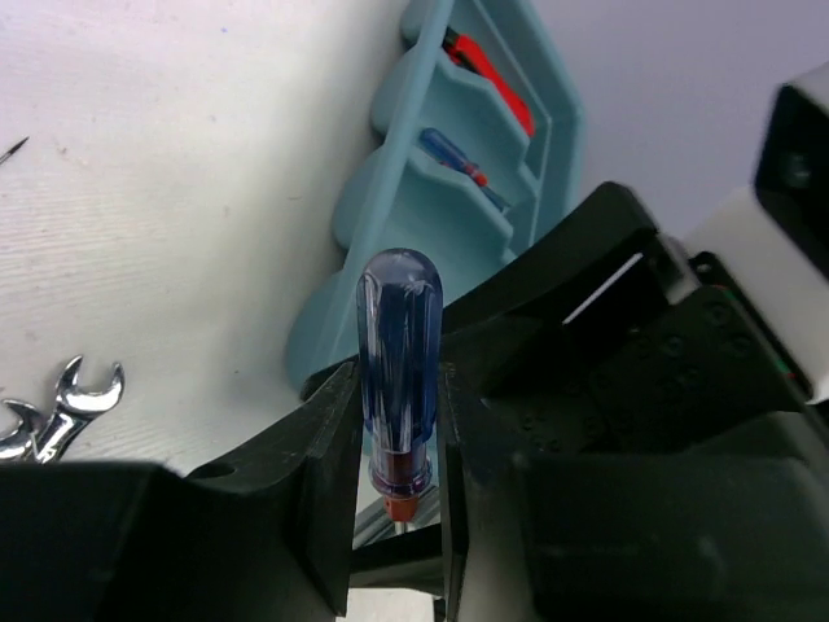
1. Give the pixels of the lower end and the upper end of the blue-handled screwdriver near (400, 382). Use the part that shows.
(402, 522) and (398, 249)
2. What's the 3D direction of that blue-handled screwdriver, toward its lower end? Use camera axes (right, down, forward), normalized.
x=-0.01, y=0.83, z=0.56
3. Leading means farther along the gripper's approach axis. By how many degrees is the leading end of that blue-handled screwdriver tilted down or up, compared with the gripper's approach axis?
up by 74°
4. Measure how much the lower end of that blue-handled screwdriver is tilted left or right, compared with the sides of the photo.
right by 1°
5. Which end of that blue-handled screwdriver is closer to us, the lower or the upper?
upper
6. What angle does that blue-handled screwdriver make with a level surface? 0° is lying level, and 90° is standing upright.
25°
